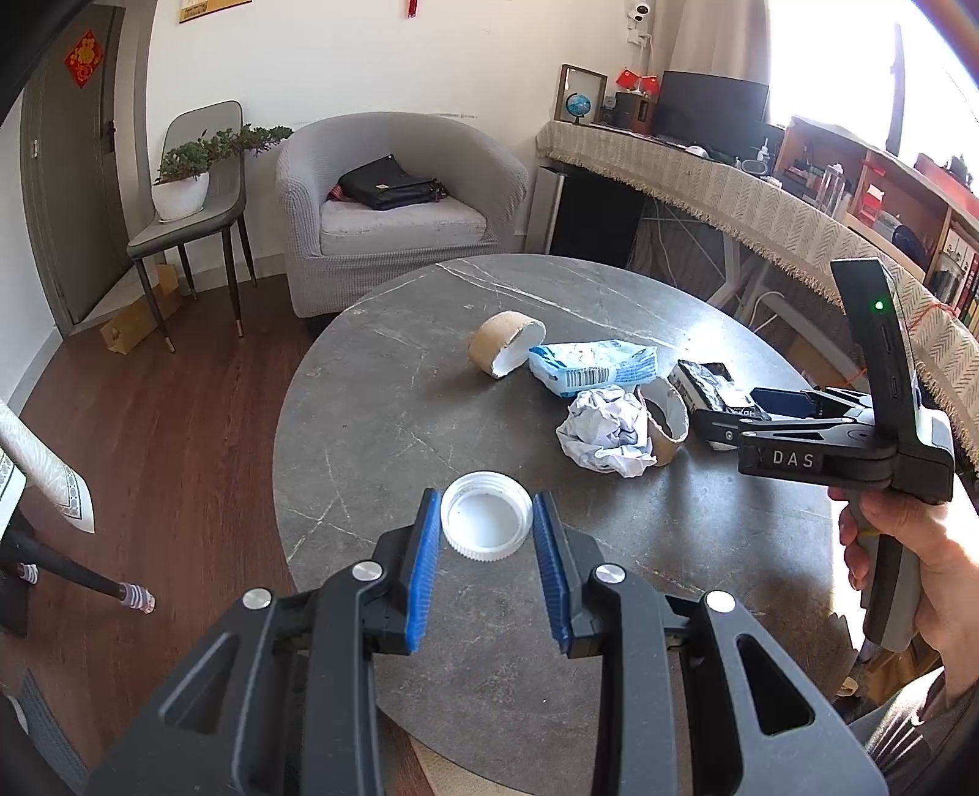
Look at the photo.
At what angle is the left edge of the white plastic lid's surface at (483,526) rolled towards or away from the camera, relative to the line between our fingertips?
towards the camera by 1°
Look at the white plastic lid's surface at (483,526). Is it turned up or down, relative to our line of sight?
up
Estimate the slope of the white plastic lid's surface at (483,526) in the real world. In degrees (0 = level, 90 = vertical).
17°
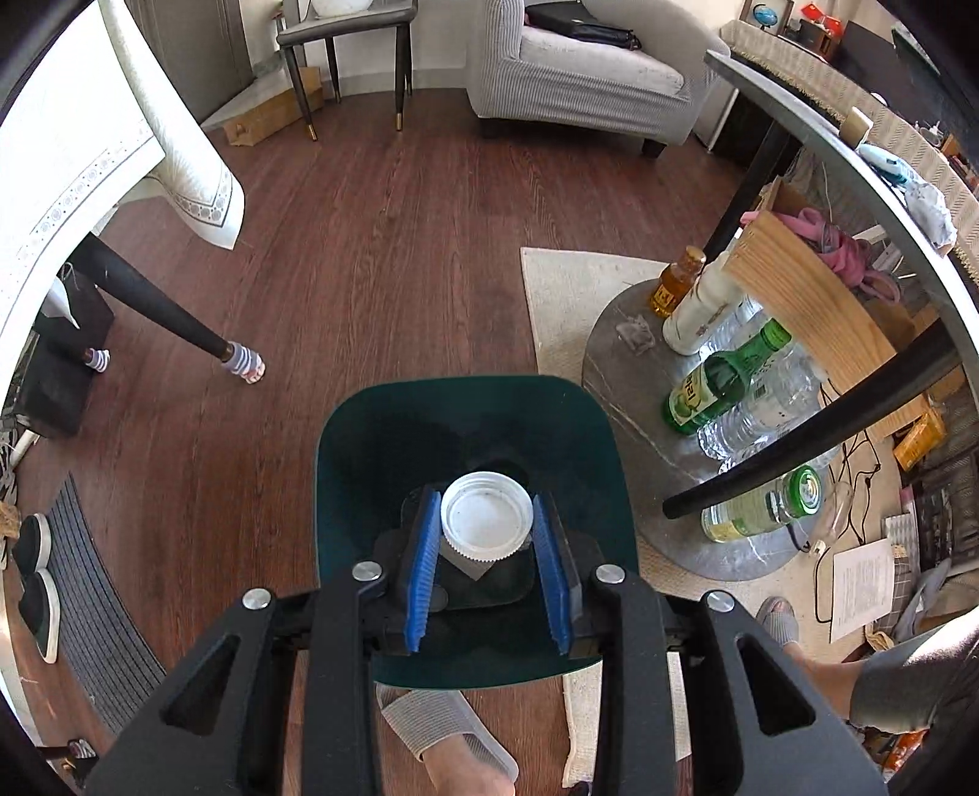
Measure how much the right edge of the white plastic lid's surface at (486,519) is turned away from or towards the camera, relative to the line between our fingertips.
towards the camera by 1°
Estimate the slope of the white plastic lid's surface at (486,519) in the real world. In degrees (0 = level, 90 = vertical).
4°
